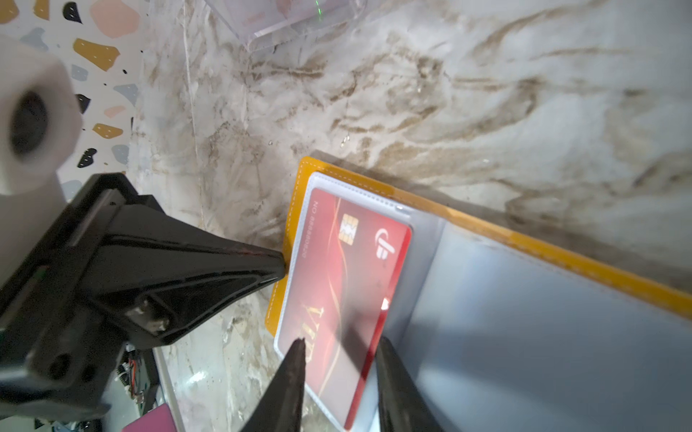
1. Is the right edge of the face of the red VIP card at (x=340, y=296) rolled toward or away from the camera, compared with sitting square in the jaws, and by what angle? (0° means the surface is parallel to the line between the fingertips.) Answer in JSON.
{"direction": "toward", "degrees": 44}
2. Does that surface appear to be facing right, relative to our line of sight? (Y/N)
N
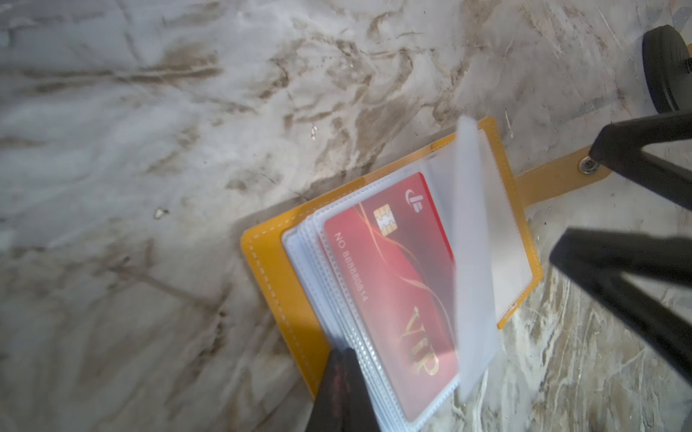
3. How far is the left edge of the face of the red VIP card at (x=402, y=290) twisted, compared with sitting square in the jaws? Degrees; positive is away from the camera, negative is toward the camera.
-24
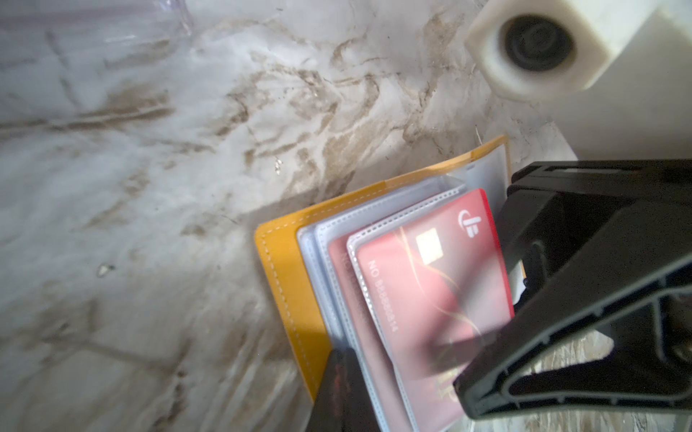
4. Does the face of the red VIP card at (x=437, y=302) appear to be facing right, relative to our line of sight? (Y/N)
Y
